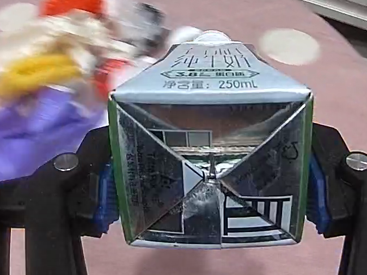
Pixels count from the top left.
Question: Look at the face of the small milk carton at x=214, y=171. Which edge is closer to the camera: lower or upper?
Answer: The upper edge.

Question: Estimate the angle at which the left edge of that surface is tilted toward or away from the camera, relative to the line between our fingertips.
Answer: Away from the camera by 2 degrees.

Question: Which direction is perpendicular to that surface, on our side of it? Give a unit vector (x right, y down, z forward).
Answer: [-0.12, 0.21, -0.97]

